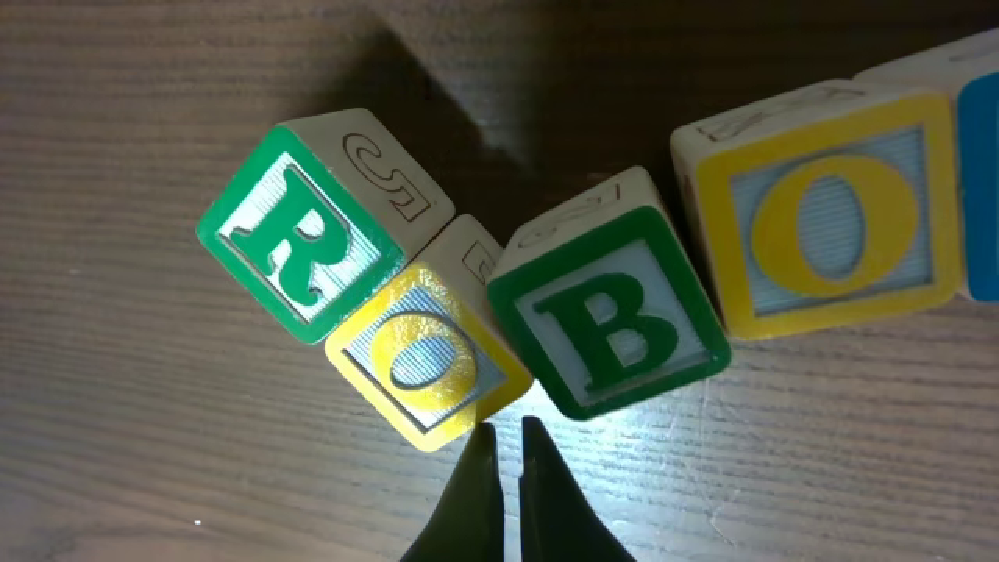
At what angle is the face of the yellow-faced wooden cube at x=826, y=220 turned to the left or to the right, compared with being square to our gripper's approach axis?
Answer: 12 degrees to the left
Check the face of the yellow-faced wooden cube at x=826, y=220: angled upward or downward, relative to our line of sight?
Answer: downward
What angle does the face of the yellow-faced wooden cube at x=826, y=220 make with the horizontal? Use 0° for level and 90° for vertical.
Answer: 2 degrees
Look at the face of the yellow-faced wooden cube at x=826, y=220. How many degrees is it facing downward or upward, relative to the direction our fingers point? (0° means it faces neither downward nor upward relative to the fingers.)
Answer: 3 degrees upward
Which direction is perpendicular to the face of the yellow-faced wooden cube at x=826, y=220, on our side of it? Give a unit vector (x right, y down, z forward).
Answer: x=-0.20, y=0.36, z=-0.91
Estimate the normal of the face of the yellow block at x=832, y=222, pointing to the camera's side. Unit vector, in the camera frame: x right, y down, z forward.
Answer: x=-0.20, y=0.36, z=-0.91
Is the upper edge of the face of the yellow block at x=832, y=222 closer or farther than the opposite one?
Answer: closer
